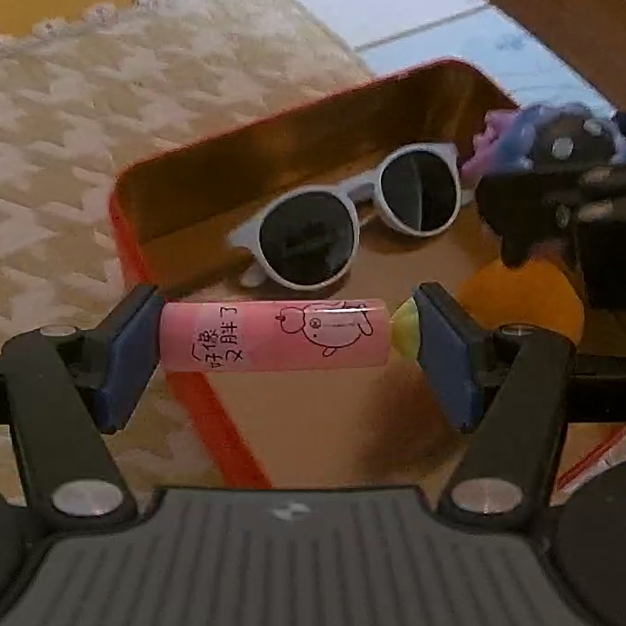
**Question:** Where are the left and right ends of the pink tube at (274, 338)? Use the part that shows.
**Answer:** (159, 336) and (389, 335)

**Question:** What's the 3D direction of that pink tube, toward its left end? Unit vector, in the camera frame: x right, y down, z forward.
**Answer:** x=-1.00, y=0.01, z=-0.03

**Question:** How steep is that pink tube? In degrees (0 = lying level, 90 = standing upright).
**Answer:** 5°.

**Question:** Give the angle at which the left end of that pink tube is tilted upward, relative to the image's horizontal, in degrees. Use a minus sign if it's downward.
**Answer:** 0

